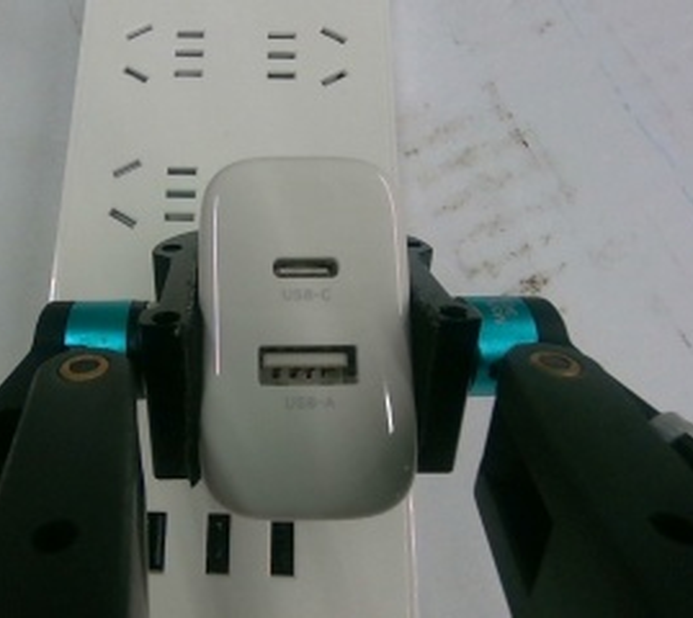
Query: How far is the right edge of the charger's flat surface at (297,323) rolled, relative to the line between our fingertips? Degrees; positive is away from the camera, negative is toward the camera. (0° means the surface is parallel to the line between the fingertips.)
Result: -2
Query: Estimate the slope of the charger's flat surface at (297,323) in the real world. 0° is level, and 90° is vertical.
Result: 3°
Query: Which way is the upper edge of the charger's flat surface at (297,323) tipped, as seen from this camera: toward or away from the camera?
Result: away
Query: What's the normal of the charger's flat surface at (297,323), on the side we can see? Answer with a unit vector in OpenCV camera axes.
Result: [0.16, -0.20, -0.97]
